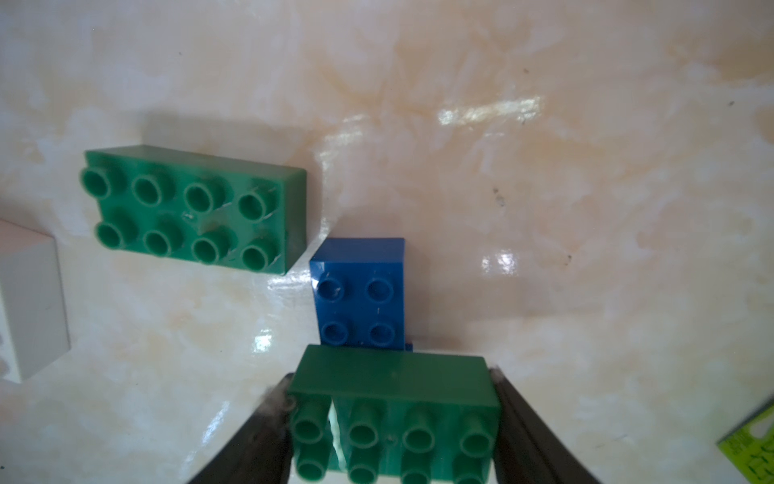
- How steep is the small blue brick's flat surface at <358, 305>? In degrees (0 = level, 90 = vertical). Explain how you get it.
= Normal (right, down, forward): [-0.04, 0.34, -0.94]
Up: [-0.07, 0.37, -0.93]
Result: 3°.
